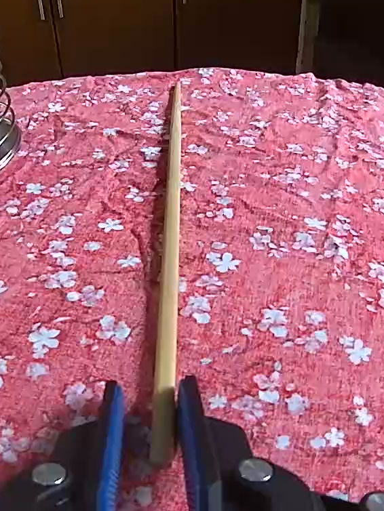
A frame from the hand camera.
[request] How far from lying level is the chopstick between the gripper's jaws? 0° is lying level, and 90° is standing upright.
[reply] 1 degree
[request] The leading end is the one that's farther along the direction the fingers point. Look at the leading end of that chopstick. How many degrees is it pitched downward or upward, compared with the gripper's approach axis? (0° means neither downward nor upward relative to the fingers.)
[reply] upward by 35 degrees
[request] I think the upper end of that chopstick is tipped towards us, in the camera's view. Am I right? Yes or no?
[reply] no
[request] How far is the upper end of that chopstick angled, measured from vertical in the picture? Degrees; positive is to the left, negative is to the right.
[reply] -3
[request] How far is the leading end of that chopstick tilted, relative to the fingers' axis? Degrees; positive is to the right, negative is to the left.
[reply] 4
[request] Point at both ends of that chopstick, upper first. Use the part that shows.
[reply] (176, 83) and (159, 466)
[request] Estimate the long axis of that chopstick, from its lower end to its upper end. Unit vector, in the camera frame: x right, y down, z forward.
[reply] [0.00, -0.70, 0.71]
